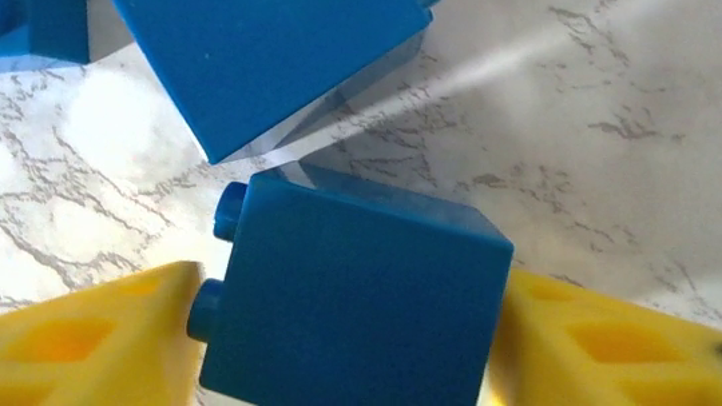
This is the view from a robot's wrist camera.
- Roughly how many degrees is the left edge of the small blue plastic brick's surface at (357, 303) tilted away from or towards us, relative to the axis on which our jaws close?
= away by 1 degree
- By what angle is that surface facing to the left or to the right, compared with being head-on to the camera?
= 0 degrees
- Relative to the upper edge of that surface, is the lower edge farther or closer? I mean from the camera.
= farther
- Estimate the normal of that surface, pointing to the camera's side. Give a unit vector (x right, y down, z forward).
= x=0.00, y=0.13, z=-0.99
